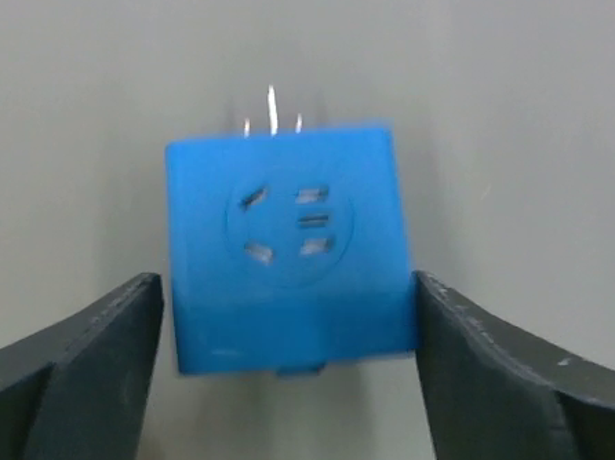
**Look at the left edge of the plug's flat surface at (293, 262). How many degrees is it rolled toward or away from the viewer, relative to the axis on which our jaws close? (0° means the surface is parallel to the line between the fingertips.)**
toward the viewer by 2 deg

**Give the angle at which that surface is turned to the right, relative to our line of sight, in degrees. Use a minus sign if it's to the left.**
3

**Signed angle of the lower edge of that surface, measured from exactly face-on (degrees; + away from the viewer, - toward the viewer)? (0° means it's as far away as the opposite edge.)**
-8

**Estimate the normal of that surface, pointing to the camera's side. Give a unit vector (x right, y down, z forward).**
x=0.07, y=-0.19, z=-0.98

